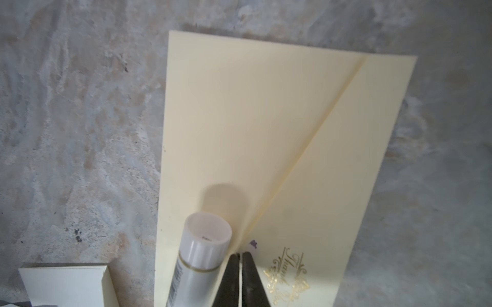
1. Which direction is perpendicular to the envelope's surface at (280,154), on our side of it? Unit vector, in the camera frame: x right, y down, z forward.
x=-0.18, y=0.10, z=-0.98
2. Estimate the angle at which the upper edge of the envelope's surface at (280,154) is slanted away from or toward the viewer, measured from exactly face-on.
toward the viewer by 6°
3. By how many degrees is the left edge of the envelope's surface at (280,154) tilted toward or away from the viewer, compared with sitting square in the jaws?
away from the viewer by 14°
